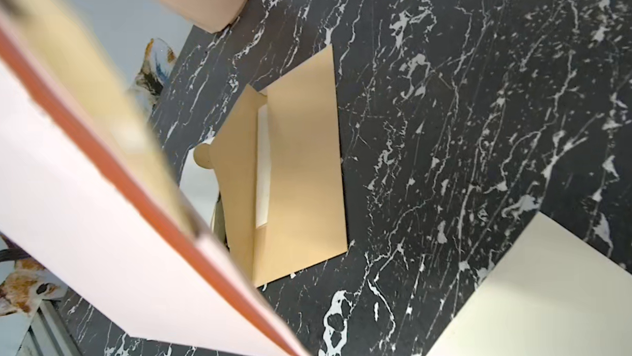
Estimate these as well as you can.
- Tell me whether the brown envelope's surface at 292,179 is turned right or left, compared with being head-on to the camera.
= left
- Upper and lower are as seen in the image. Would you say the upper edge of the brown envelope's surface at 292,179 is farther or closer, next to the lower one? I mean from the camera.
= farther
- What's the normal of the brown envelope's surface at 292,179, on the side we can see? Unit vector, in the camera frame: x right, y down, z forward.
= (-0.67, -0.37, -0.64)
